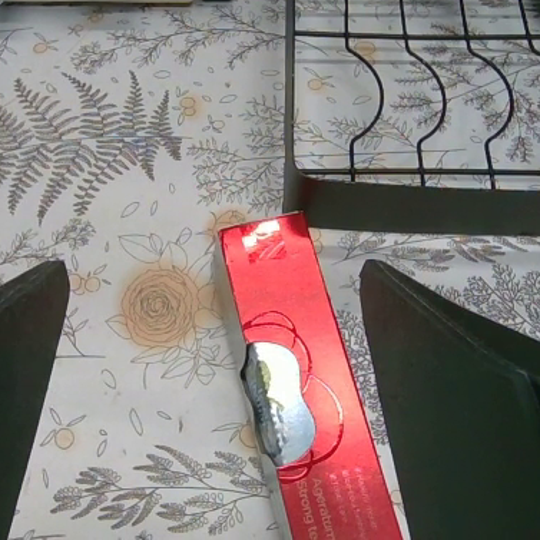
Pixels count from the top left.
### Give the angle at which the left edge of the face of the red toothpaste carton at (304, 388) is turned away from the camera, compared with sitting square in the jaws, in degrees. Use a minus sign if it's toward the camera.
2

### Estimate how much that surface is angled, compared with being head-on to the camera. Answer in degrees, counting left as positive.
-6

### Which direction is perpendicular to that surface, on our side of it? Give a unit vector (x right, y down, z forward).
x=0.05, y=-0.31, z=-0.95

